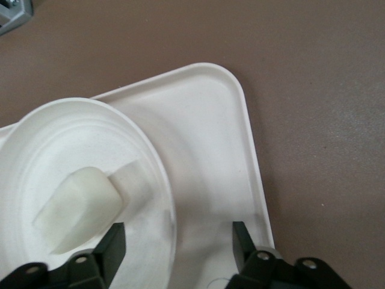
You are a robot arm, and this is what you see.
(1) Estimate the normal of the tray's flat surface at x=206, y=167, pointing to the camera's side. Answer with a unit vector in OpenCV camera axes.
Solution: (-0.32, -0.09, -0.94)
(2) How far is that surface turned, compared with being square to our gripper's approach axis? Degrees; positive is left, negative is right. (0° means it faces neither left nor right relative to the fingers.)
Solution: 19
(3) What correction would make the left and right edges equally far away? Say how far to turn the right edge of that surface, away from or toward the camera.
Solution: Turn it away from the camera by 15°.
